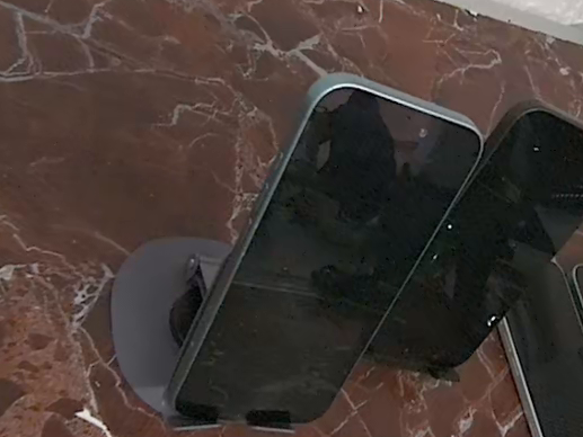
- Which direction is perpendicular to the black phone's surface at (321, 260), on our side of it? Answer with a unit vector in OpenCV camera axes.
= x=0.26, y=0.60, z=-0.76
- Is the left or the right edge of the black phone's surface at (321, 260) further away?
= The right edge
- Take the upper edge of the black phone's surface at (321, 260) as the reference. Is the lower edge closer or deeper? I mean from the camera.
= Deeper
